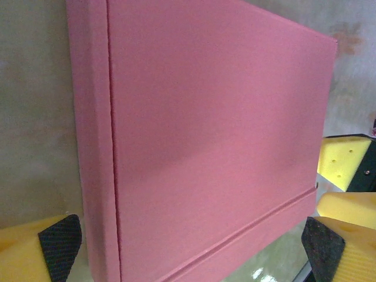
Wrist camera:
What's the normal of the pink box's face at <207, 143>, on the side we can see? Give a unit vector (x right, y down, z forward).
x=0.62, y=0.17, z=-0.77
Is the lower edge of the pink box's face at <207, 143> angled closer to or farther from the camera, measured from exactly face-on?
farther
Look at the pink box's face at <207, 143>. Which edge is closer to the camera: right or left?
left
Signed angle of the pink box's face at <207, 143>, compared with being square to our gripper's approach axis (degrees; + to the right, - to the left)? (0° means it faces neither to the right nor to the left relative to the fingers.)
41
